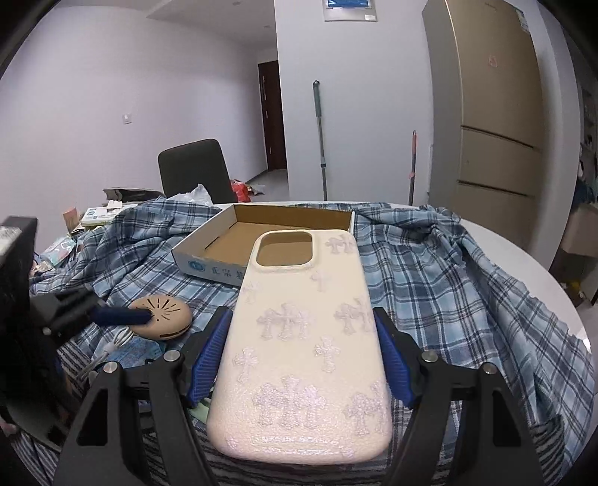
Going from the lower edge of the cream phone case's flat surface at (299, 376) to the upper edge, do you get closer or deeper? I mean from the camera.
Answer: deeper
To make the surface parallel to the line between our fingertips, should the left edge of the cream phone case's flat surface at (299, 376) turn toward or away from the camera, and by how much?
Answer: turn it toward the camera by 2°
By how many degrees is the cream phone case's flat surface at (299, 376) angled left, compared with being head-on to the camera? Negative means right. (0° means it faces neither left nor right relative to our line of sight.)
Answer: 1
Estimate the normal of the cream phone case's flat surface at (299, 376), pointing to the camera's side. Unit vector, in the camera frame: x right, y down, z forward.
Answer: (-0.03, -0.86, -0.50)
